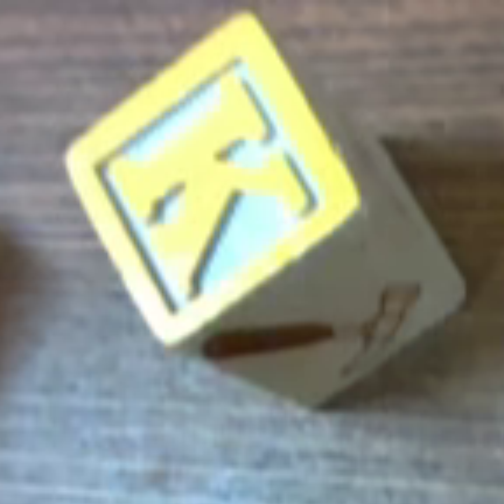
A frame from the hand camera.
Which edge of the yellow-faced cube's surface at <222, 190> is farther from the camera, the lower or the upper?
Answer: upper
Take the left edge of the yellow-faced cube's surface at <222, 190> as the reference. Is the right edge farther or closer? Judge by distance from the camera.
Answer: closer
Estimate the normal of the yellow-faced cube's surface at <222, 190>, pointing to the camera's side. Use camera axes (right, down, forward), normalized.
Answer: x=-0.53, y=-0.32, z=-0.79
